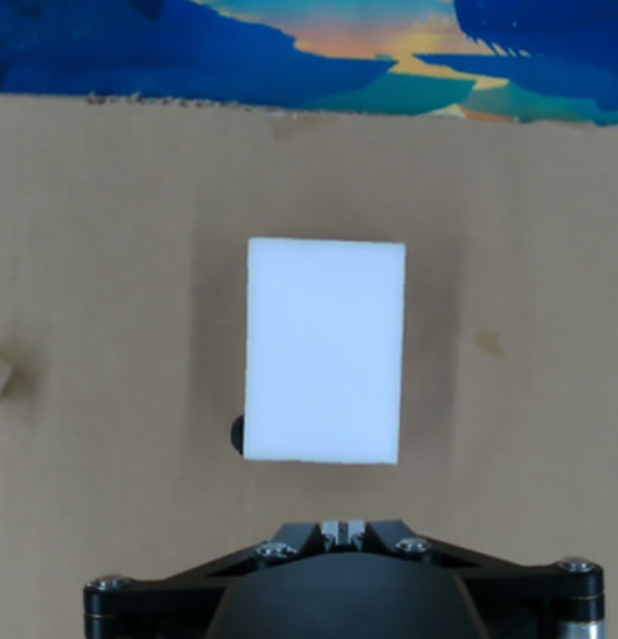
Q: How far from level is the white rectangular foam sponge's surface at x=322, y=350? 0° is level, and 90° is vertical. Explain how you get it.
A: Normal (right, down, forward): [0.03, 0.08, -1.00]
Up: [-0.02, 0.06, -1.00]
Result: 3°.
